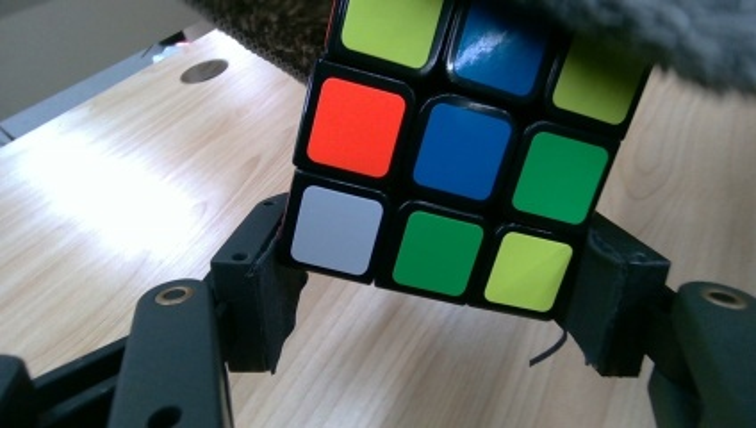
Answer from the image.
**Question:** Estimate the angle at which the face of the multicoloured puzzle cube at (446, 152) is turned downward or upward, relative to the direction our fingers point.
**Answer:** 2° upward

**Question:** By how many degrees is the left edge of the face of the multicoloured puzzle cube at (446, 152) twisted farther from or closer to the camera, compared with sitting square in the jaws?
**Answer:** 1° closer to the camera

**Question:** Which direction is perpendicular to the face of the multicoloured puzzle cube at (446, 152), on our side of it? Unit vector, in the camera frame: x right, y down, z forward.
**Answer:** x=0.01, y=0.28, z=-0.96

